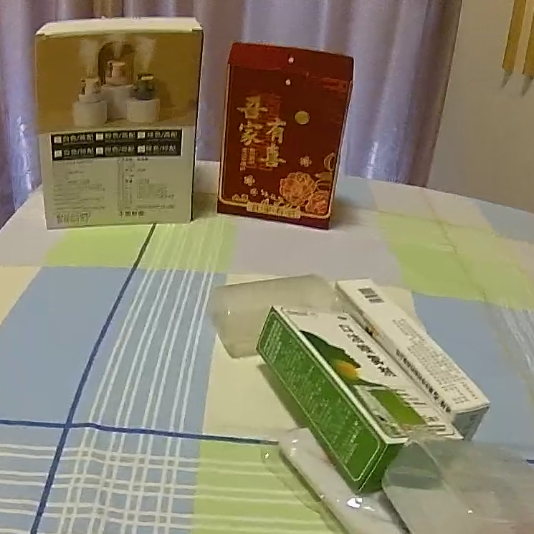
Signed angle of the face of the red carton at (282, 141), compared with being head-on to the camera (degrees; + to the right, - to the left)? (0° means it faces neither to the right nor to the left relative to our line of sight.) -7
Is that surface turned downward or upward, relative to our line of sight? down
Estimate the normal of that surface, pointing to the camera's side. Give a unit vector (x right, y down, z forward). x=-0.14, y=0.45, z=-0.88
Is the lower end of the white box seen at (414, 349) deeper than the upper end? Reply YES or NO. NO
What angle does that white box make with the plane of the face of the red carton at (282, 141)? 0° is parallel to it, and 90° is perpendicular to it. 56°
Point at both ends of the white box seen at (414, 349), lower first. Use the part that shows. (484, 424) and (340, 278)
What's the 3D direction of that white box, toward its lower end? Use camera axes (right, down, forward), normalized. x=0.43, y=0.46, z=-0.78
